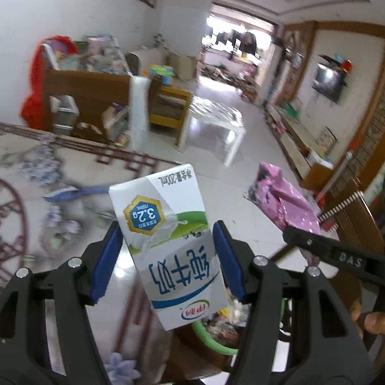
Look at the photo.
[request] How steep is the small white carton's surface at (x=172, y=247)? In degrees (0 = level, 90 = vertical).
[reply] 44 deg
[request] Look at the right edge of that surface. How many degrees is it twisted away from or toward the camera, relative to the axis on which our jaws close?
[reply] 10 deg away
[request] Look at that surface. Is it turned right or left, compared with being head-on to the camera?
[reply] right
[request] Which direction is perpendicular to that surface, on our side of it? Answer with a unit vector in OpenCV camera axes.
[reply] (0.31, 0.02, -0.95)
